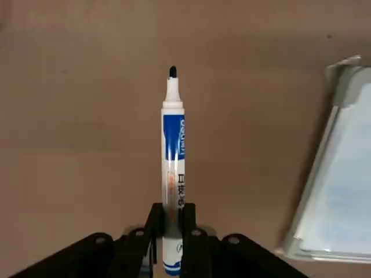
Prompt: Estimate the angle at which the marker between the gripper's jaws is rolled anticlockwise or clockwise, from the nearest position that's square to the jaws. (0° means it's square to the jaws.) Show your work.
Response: Ends: upper (173, 66); lower (172, 275)
Axis, lower to upper (right, down, forward): x=0.01, y=-1.00, z=-0.07
Fingers: x=0.02, y=-0.11, z=0.99
Result: Clockwise by 1 deg

